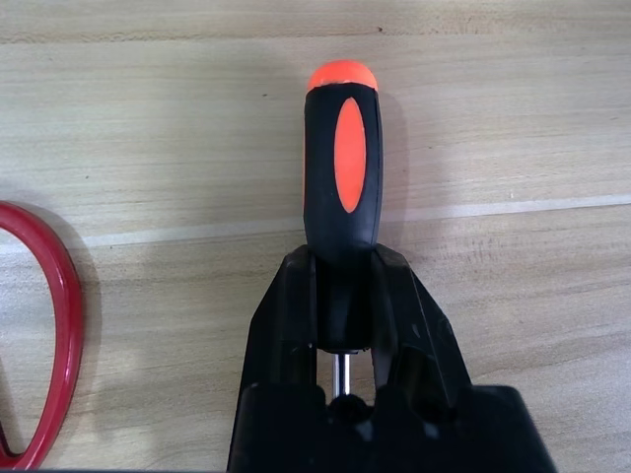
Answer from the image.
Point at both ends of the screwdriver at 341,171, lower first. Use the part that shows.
338,273 and 345,60

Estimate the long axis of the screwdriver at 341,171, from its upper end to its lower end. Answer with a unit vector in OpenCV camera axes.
(-0.03, 1.00, -0.01)

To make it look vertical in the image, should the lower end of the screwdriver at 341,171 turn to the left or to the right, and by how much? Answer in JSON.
{"turn": "right", "degrees": 2}

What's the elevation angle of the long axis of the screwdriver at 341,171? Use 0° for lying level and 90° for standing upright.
7°

